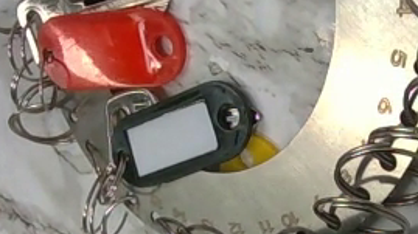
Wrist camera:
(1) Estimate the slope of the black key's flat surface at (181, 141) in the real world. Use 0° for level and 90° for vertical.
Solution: 14°.
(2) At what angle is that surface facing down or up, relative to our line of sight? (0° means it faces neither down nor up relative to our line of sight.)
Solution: Down by 6°.
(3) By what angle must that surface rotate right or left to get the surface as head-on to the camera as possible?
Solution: Turn it right by 37°.
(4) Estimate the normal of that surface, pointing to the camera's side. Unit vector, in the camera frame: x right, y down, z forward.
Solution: (-0.57, 0.05, -0.82)
